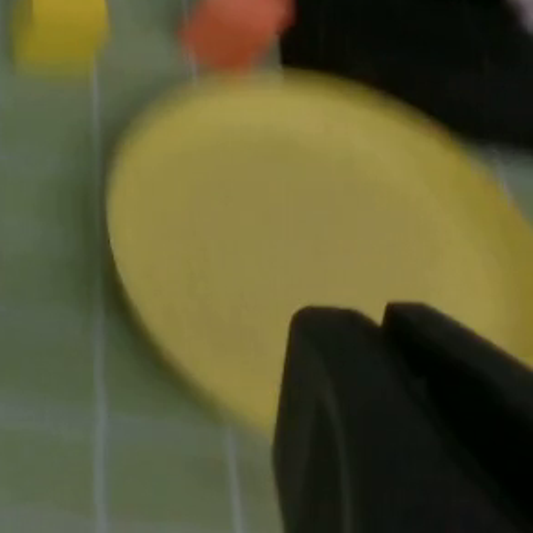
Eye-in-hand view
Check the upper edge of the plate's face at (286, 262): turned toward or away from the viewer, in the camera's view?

away from the viewer

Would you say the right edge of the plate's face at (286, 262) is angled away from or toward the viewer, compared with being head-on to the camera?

away from the viewer

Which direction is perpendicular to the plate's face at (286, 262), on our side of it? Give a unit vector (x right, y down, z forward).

x=0.35, y=-0.57, z=-0.74

